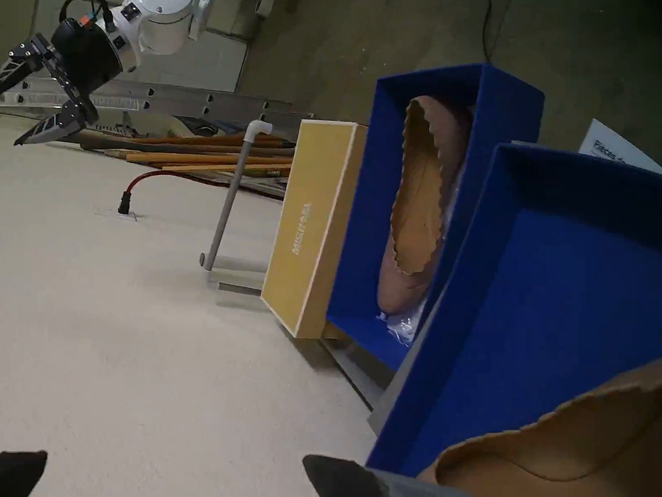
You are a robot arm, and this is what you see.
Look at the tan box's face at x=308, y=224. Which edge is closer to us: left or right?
Right.
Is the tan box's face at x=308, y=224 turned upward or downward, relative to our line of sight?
Up.
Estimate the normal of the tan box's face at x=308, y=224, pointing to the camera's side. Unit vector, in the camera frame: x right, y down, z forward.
[-0.84, -0.13, -0.53]
